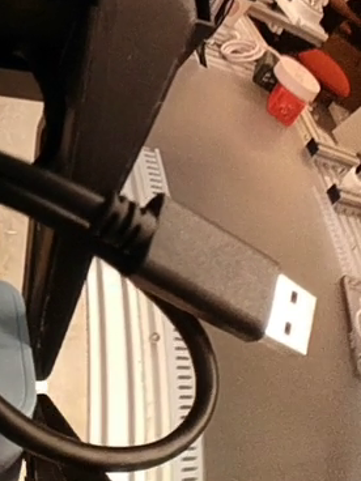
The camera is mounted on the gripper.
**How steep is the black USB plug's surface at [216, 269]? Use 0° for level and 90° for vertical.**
21°

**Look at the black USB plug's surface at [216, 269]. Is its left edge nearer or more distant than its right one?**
nearer

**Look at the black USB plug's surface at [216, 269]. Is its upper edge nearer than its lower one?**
no

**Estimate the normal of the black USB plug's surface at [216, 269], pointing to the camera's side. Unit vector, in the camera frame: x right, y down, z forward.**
x=0.58, y=-0.17, z=-0.80

